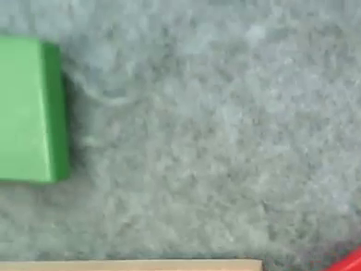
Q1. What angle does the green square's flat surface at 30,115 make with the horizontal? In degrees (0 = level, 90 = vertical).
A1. 1°

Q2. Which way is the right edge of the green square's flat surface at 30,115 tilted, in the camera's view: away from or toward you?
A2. toward

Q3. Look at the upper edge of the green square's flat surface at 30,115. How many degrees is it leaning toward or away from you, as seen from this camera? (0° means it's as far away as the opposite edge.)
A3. toward by 4°

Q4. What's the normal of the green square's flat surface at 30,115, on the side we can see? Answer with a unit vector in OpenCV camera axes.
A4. x=-0.20, y=0.08, z=-0.98

